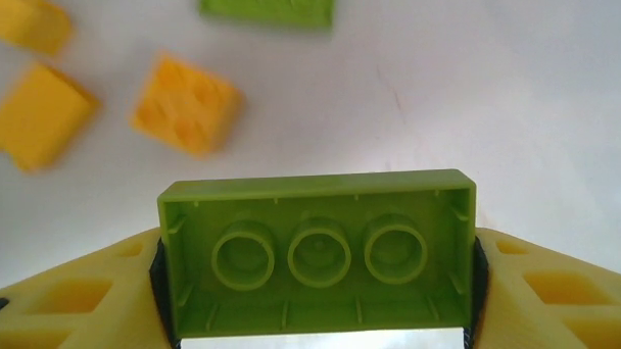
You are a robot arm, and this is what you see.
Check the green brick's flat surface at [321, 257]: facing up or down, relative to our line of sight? down
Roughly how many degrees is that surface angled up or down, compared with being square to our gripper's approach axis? 18 degrees up
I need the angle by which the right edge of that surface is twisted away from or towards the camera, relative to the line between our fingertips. 1 degree away
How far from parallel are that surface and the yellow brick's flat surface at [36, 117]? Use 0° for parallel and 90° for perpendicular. 13 degrees
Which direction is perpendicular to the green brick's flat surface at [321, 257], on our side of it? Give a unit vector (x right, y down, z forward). x=-0.02, y=0.31, z=-0.95
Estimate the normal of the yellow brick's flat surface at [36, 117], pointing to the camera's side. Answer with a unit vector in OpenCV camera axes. x=0.04, y=0.09, z=-1.00
